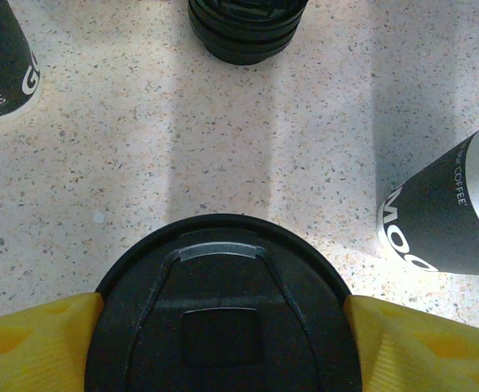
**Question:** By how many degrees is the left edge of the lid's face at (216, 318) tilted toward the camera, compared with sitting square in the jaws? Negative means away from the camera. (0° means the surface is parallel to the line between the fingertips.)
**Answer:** 3

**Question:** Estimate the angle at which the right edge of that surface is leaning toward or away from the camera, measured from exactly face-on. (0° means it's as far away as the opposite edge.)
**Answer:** 1° away

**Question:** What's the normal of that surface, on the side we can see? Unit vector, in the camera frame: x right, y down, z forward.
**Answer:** x=0.09, y=-0.43, z=-0.90

